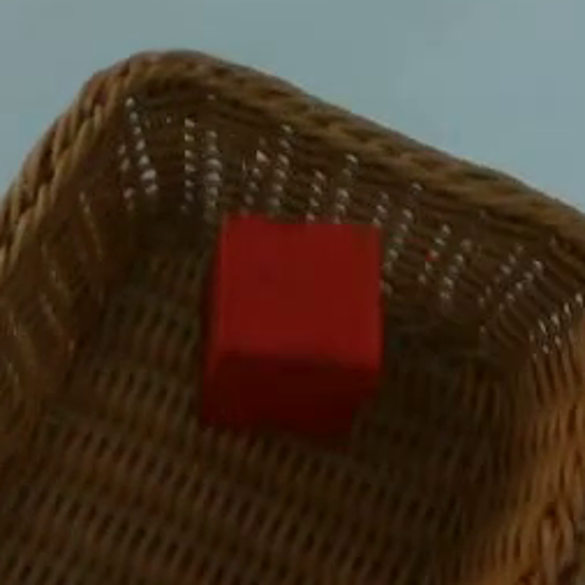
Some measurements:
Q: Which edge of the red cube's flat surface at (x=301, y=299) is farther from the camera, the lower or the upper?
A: the upper edge
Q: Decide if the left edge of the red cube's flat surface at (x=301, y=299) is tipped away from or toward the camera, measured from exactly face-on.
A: toward the camera
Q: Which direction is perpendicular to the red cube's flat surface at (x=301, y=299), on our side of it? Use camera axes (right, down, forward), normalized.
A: (0.18, -0.53, -0.83)
